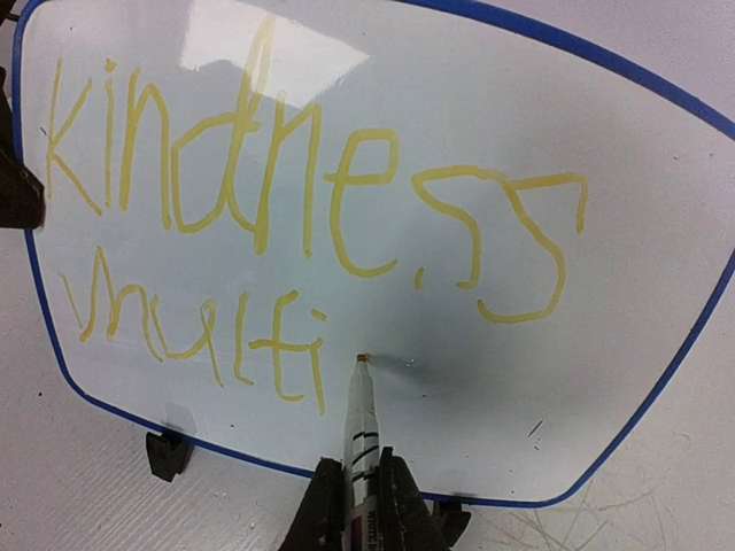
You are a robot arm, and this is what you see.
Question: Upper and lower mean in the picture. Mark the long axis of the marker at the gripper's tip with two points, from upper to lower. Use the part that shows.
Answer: (362, 355) and (360, 550)

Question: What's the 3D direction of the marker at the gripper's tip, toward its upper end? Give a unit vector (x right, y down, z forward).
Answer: [-0.01, -0.28, 0.96]

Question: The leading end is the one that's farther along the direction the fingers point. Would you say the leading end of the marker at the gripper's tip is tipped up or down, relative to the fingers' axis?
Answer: down

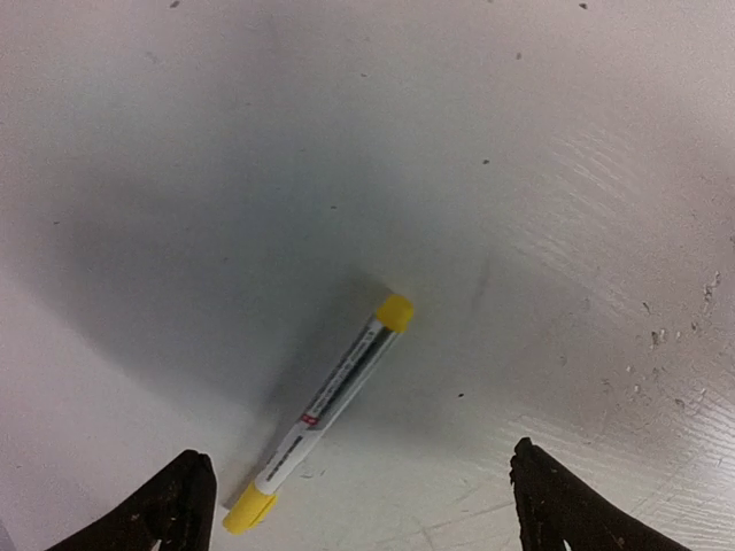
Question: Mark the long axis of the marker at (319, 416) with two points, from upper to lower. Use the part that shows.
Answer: (404, 297) and (230, 532)

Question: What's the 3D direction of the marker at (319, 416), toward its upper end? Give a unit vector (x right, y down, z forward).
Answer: [0.53, -0.81, -0.25]

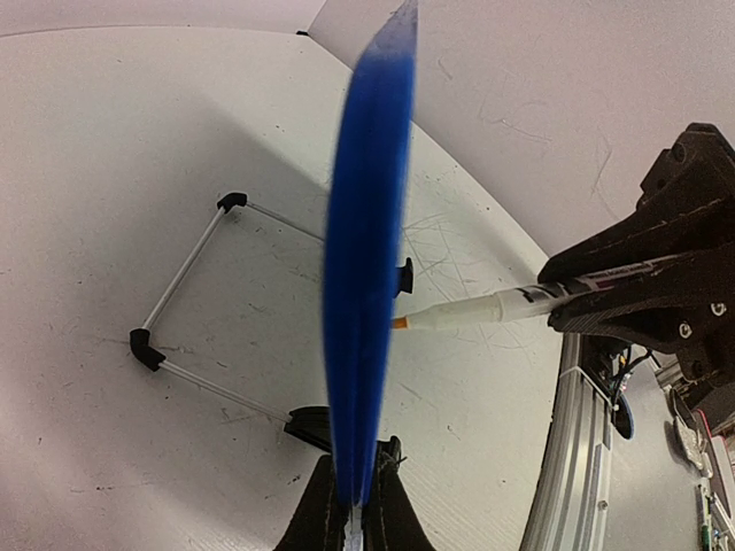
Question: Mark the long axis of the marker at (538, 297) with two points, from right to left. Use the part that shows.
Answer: (682, 258) and (393, 329)

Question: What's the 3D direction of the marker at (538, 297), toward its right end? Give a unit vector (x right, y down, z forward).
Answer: [0.97, -0.21, -0.13]

